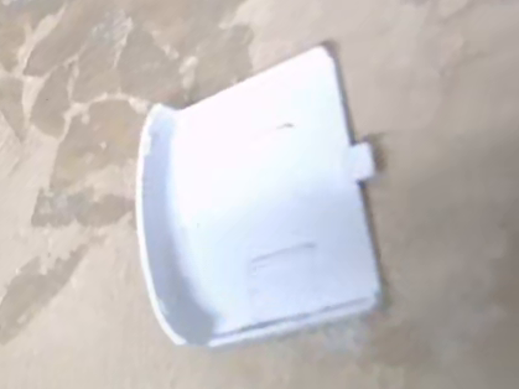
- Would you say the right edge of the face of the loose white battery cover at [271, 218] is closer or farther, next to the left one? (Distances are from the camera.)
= Closer.
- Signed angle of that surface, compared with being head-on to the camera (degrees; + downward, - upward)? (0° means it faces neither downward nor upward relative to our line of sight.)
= -16
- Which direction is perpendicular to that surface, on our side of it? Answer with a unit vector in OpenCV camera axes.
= (-0.49, -0.26, -0.83)
